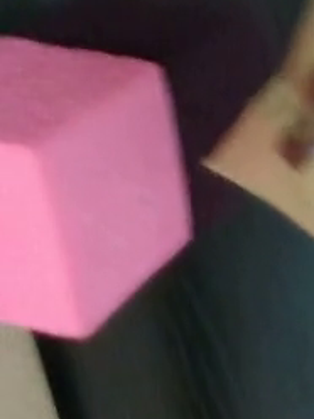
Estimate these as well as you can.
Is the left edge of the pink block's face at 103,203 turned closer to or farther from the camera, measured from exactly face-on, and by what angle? closer by 56°
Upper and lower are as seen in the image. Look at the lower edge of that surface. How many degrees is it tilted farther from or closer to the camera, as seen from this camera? farther by 8°
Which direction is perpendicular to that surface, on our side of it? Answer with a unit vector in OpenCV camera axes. x=0.85, y=0.08, z=-0.51
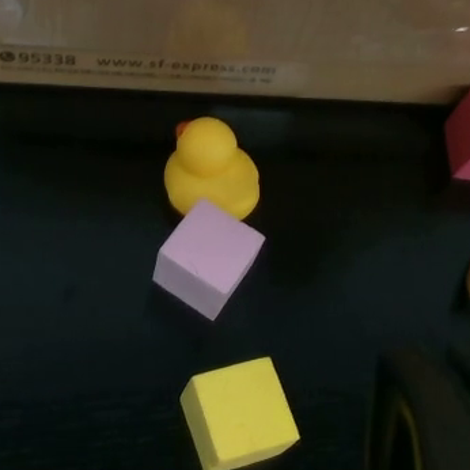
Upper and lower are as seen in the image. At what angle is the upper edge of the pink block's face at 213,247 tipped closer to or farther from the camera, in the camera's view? farther by 26°
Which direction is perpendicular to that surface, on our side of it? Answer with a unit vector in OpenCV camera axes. x=0.18, y=-0.45, z=-0.88
